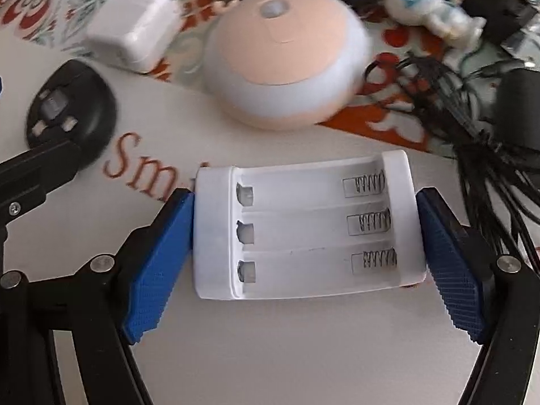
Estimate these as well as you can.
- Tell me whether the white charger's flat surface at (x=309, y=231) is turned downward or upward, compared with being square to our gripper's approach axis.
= up
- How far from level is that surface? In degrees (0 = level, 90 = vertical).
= 1°
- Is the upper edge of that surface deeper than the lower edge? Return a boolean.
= true
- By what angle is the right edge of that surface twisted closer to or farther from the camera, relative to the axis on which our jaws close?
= 5° closer
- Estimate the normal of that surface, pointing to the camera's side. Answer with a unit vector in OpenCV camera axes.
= x=-0.16, y=-0.24, z=-0.96
